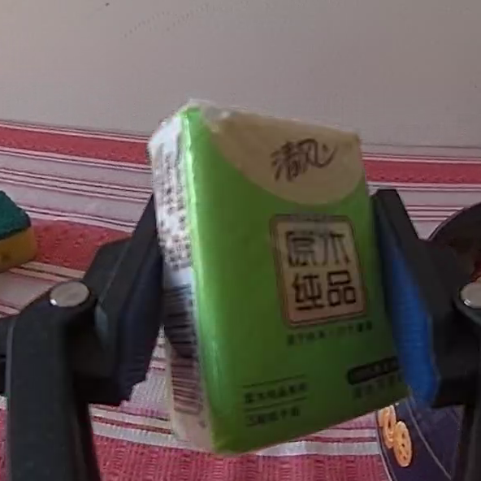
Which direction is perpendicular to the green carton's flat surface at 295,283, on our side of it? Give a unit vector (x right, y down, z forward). [0.42, -0.11, -0.90]
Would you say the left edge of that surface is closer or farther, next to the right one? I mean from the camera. Closer
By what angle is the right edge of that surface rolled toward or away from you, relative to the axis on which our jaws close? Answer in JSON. {"direction": "away", "degrees": 28}
